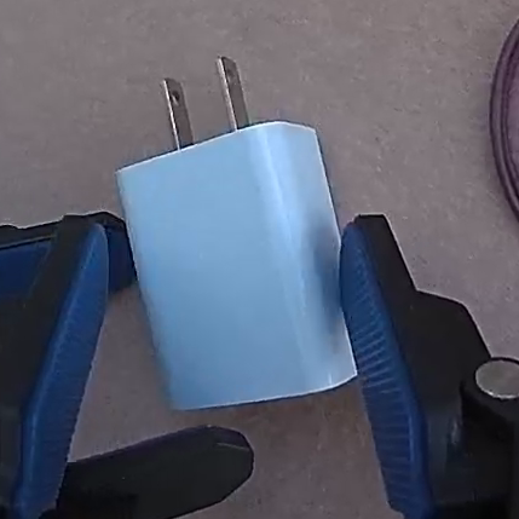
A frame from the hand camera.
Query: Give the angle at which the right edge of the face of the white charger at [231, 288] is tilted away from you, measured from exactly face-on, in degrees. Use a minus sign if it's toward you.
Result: -25
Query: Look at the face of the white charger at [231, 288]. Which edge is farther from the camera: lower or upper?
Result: Lower
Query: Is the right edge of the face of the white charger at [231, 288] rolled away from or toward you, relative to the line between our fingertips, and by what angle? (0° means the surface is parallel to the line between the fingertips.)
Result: 26 deg toward
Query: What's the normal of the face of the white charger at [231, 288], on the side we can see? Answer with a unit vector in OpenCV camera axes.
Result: (-0.39, 0.10, -0.91)
